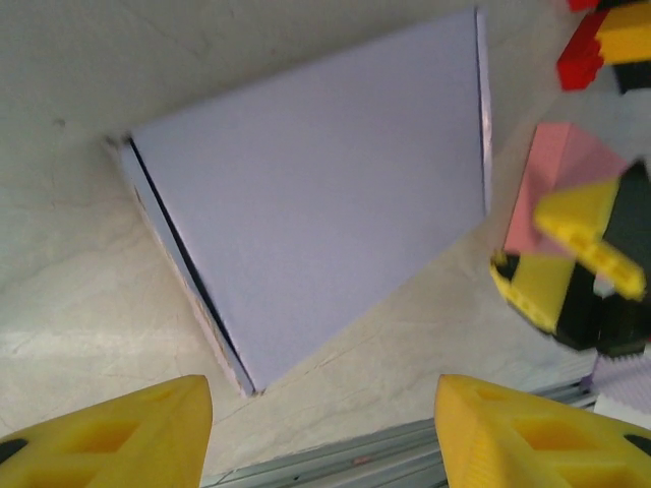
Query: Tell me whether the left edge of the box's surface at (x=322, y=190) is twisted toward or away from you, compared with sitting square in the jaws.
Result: Toward.
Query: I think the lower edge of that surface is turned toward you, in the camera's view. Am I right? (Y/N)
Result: N
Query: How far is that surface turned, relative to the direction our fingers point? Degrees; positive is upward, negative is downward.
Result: 7
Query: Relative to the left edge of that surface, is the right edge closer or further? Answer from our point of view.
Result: Further.
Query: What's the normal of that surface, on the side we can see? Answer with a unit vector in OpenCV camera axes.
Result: (0.62, 0.25, -0.74)
